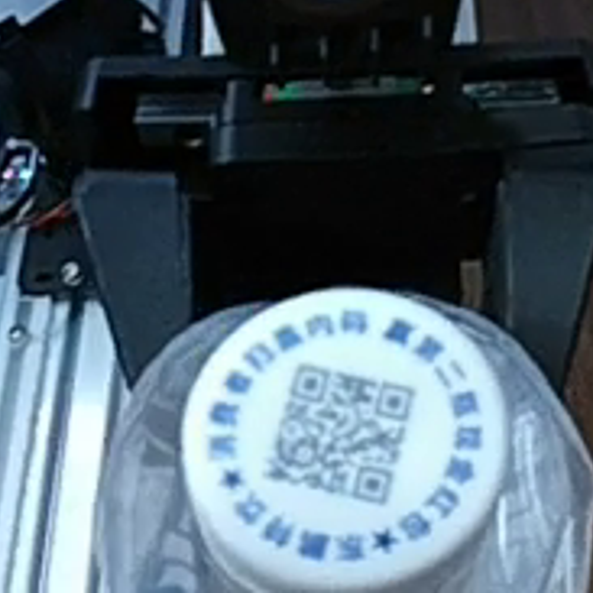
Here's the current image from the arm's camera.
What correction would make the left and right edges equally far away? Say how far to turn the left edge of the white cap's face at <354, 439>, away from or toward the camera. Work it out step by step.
Normal (right, down, forward): [0.05, -0.22, -0.97]
Result: Turn it 6° away from the camera
